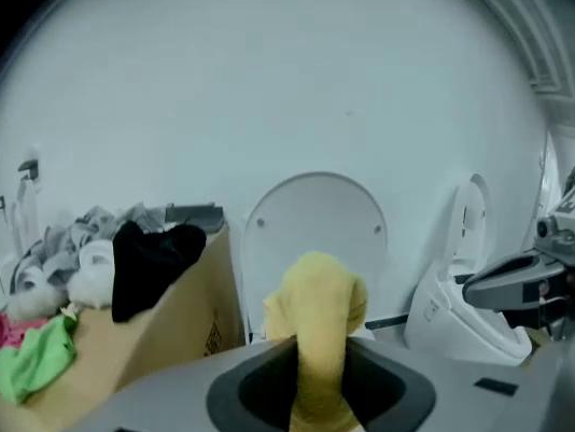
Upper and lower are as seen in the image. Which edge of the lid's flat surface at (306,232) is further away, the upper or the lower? The lower edge.
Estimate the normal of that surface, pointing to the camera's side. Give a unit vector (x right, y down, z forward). (0.05, 0.11, -0.99)
